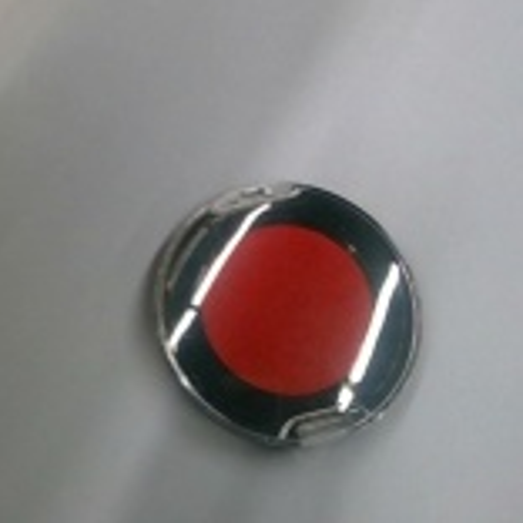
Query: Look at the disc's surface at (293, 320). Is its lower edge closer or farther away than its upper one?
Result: Closer
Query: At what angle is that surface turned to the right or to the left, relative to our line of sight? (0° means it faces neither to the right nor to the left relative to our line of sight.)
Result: 8° right
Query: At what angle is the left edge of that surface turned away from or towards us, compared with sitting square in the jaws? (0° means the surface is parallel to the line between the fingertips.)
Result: 1° away
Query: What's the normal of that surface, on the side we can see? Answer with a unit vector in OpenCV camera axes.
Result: (0.09, -0.32, -0.94)
